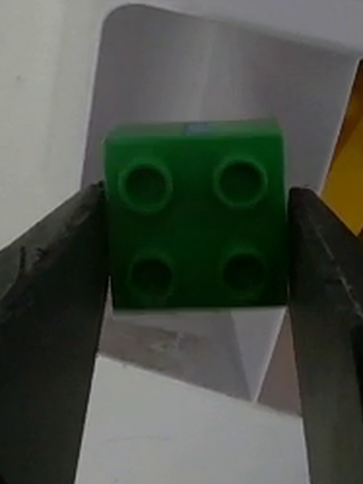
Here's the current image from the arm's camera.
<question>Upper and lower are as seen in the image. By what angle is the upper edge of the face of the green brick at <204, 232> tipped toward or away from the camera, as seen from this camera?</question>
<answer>toward by 19°</answer>
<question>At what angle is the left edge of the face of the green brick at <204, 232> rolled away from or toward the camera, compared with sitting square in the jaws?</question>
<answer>toward by 4°</answer>
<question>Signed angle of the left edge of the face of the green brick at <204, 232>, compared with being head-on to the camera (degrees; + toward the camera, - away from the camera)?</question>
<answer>3</answer>
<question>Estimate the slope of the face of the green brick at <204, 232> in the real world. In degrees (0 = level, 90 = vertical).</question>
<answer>21°</answer>
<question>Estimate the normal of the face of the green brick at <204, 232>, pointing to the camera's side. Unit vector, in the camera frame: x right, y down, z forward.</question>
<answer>(0.01, 0.33, -0.94)</answer>
